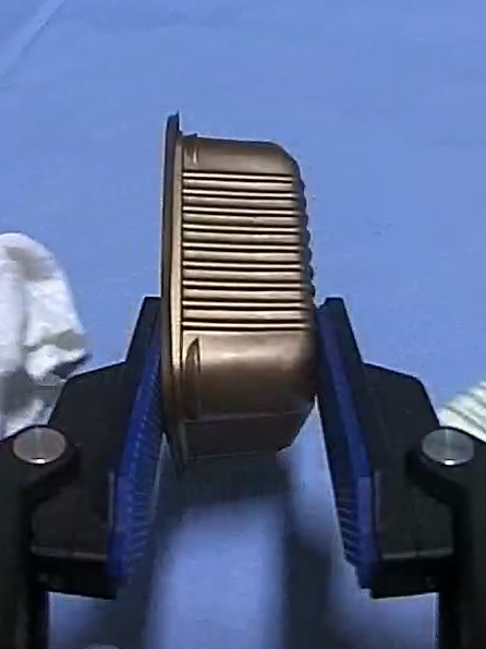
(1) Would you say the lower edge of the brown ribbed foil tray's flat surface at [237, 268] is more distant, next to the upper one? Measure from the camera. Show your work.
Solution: Normal (right, down, forward): x=0.14, y=-0.33, z=-0.93
Result: no
